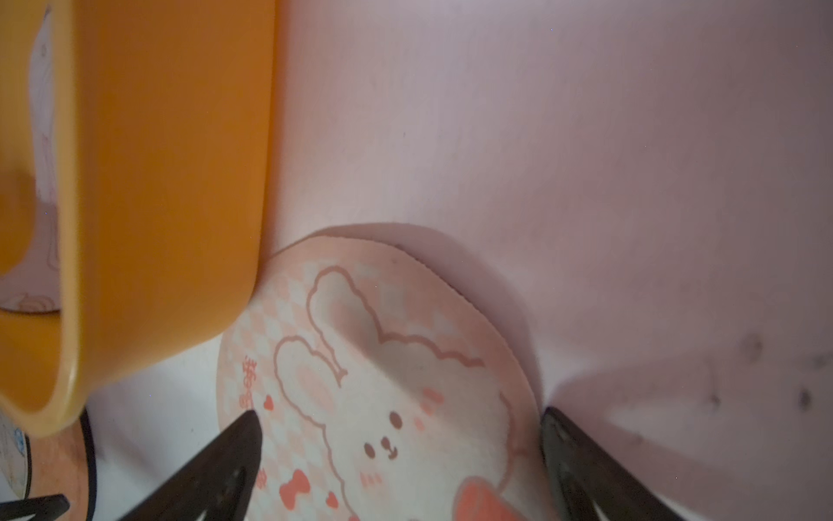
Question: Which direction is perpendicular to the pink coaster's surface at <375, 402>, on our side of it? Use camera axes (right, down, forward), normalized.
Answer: [-0.39, 0.12, -0.91]

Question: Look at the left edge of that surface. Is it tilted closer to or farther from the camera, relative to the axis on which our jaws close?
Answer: Farther from the camera.

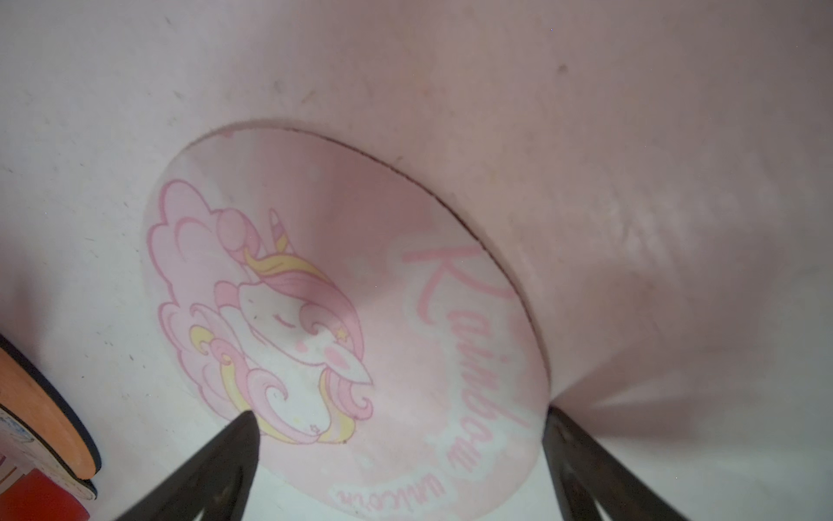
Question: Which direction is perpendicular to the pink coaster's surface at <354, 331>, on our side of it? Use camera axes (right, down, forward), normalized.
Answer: [-0.29, 0.40, -0.87]

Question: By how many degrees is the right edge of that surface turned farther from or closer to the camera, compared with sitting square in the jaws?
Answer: Closer to the camera by 19 degrees.

